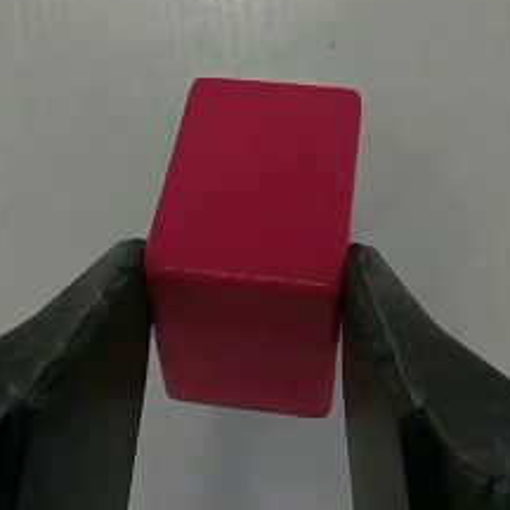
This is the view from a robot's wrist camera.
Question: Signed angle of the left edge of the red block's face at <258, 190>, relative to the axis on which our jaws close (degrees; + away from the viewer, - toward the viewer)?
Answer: 1

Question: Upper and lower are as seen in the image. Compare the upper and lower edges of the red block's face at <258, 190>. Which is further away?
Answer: Upper

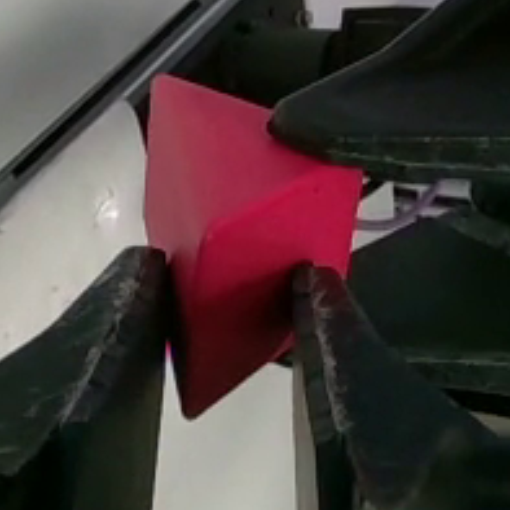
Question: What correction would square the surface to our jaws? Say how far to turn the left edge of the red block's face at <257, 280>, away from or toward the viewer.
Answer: Turn it away from the viewer by 44 degrees

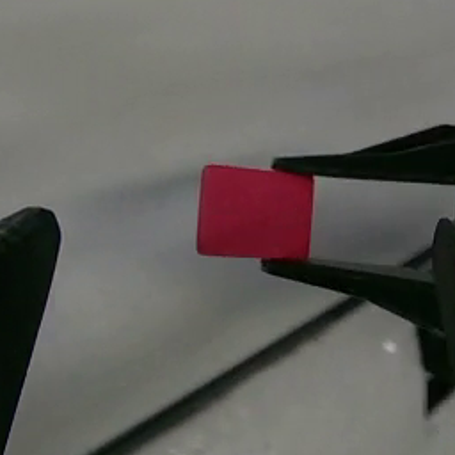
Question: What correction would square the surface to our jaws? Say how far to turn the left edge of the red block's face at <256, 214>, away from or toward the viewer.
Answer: Turn it away from the viewer by 23 degrees

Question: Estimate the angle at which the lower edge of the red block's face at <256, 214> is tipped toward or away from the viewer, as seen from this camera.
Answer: Away by 5 degrees

